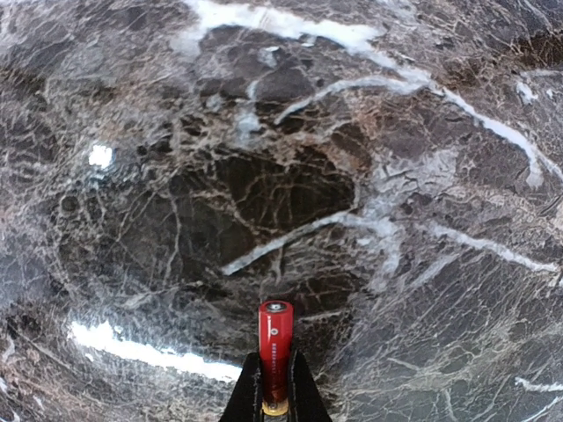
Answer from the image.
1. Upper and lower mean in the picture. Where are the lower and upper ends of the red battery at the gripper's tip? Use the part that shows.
<275, 415> and <274, 301>
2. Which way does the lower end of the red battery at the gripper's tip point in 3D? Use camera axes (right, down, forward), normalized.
[0.01, 1.00, 0.07]
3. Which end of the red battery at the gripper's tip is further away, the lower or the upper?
lower
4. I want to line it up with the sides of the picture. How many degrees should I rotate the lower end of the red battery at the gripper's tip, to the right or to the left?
turn it left by 1 degree
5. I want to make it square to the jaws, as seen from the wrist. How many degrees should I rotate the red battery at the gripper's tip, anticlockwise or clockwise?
0 degrees
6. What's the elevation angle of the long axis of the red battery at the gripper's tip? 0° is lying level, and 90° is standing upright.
5 degrees
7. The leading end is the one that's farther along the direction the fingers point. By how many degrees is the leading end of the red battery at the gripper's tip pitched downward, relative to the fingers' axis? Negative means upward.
-69
